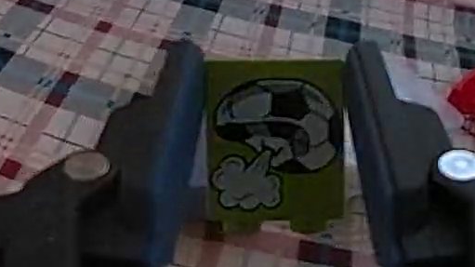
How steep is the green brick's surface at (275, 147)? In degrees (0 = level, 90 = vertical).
70°
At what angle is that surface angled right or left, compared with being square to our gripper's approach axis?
0°
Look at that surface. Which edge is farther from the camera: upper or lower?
lower
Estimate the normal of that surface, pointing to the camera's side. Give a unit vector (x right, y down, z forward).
[-0.05, 0.44, -0.90]
